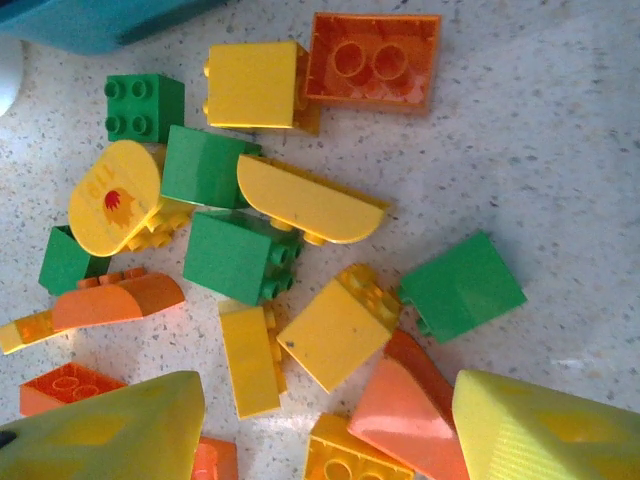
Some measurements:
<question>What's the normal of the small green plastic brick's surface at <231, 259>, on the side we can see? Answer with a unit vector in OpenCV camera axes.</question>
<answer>(-0.30, 0.11, -0.95)</answer>
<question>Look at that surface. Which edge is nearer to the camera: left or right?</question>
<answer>right</answer>
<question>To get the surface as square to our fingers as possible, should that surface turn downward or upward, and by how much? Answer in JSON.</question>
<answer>{"turn": "down", "degrees": 19}</answer>
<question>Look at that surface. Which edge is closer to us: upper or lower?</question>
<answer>upper</answer>
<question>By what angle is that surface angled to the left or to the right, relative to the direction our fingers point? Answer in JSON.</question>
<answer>{"direction": "left", "degrees": 18}</answer>
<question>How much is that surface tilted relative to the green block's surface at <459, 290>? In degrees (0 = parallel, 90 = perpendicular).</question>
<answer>1°</answer>
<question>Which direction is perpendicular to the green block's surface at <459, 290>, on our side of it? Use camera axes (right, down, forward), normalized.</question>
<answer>(-0.32, 0.11, -0.94)</answer>
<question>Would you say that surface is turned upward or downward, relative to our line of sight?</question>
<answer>down</answer>
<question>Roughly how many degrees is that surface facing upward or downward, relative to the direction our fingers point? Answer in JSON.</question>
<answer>{"direction": "up", "degrees": 19}</answer>
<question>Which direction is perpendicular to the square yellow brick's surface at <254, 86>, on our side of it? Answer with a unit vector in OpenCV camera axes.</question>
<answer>(-0.32, 0.13, -0.94)</answer>
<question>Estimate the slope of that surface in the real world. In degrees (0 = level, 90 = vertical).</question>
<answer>1°</answer>
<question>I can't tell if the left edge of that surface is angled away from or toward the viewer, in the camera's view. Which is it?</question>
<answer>away</answer>
